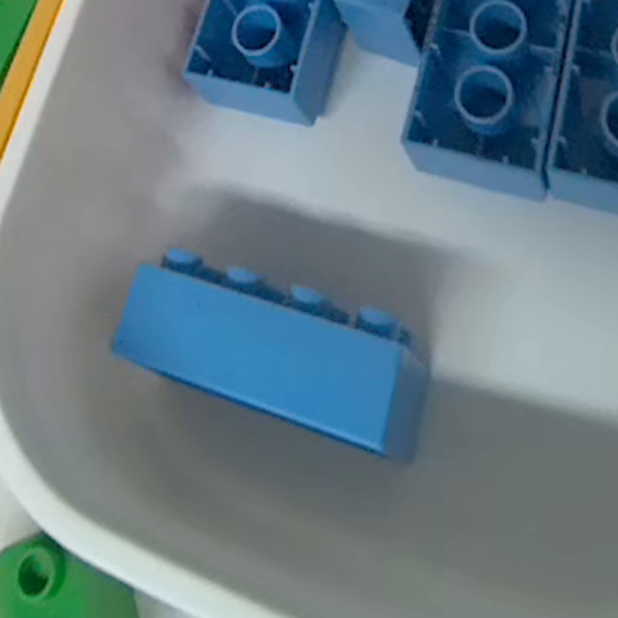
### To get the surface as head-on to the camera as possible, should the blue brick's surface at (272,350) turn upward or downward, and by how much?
Turn it 10 deg down.

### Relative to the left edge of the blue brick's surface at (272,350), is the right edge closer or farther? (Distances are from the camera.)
Closer.

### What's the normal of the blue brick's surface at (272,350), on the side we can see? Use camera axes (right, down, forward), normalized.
(-0.29, -0.19, -0.94)

